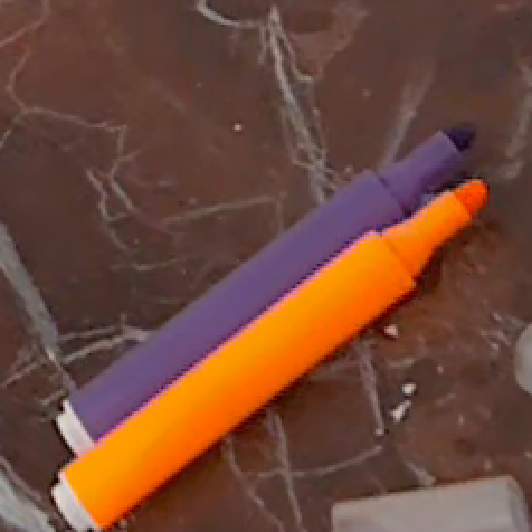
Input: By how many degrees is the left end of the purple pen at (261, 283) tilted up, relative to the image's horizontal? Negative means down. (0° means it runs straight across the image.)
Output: -36
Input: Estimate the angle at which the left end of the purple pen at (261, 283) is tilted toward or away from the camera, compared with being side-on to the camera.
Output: 1° toward
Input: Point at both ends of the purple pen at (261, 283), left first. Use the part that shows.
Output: (58, 432) and (470, 130)
